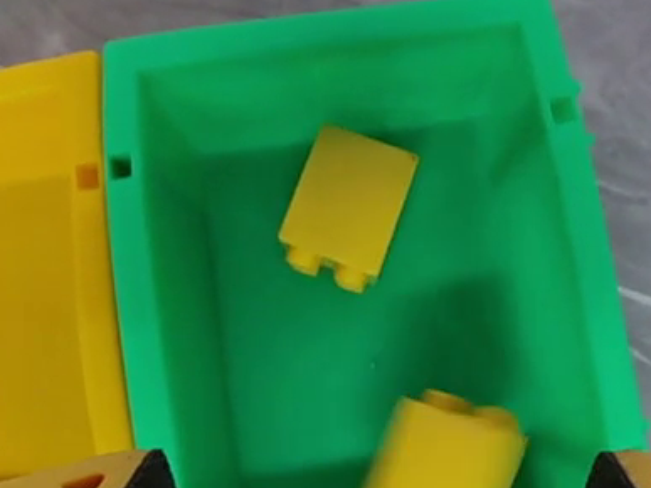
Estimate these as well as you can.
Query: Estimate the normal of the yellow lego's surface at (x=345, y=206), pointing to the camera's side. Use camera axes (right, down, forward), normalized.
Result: (-0.05, -0.12, -0.99)
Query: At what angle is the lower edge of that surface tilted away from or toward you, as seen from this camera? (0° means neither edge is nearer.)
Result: 10° toward
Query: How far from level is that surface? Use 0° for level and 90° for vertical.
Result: 2°
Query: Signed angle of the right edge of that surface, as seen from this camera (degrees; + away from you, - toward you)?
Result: -1
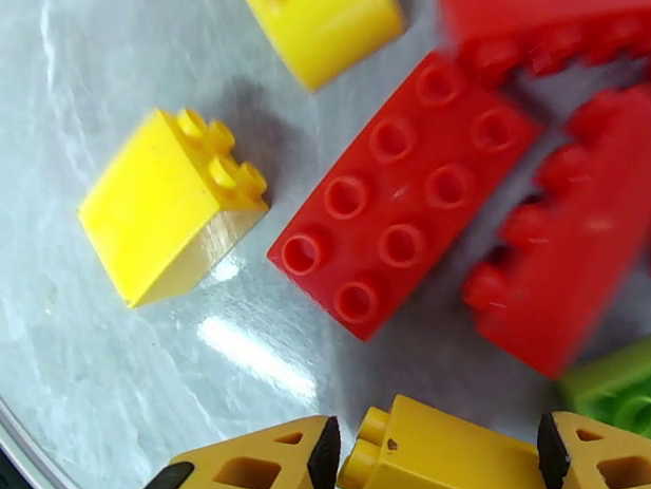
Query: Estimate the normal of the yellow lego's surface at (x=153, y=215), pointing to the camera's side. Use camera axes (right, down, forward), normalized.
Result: (-0.23, 0.06, -0.97)
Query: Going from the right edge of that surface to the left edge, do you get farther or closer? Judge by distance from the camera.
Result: farther
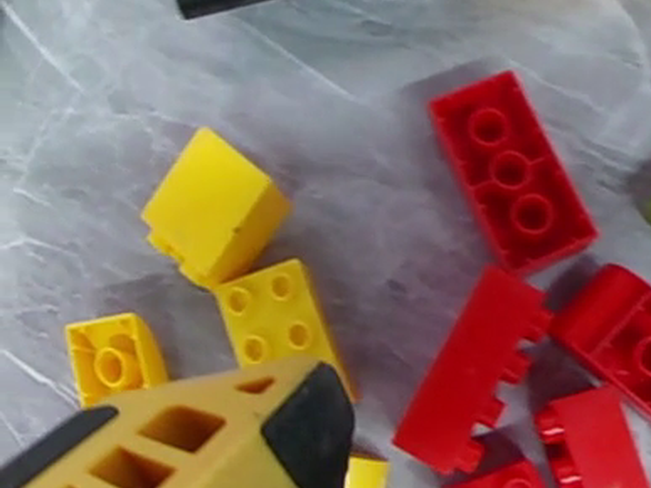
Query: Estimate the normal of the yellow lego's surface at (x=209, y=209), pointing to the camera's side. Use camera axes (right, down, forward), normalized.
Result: (-0.19, -0.20, -0.96)
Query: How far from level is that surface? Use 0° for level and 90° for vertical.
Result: 1°
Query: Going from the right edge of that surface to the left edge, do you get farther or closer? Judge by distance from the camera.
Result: farther
